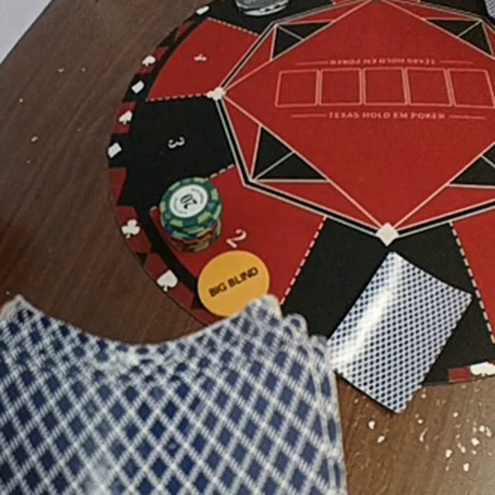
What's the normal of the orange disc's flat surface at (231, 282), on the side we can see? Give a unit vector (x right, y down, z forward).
x=-0.21, y=-0.52, z=-0.83
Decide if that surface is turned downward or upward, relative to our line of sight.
upward
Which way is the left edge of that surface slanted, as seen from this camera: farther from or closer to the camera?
farther from the camera
